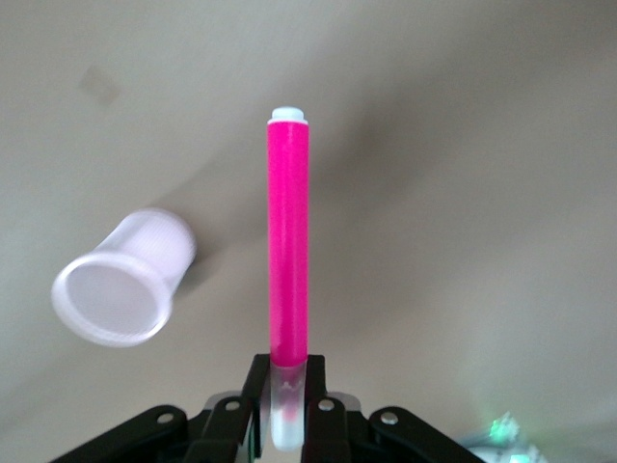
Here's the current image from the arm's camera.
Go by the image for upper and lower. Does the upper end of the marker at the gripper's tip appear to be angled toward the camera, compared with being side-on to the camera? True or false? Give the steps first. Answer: Ends: upper (290,107); lower (286,450)
Axis, lower to upper (right, down, forward): [0.02, -0.98, -0.19]
Result: true
